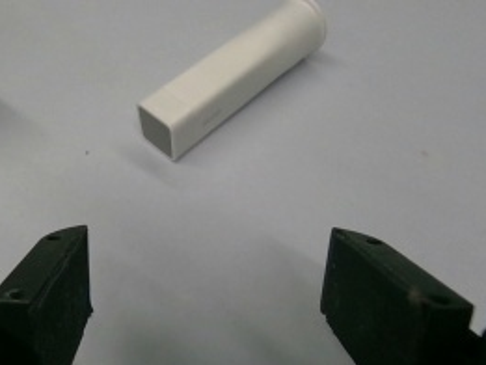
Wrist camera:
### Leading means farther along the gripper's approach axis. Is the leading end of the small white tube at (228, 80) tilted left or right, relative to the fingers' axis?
Right

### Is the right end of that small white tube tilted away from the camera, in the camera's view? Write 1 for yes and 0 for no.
1

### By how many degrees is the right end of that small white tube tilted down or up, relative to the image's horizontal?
36° up

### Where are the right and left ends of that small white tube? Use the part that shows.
(321, 12) and (147, 139)

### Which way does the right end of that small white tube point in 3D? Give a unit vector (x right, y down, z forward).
(0.67, -0.58, 0.47)

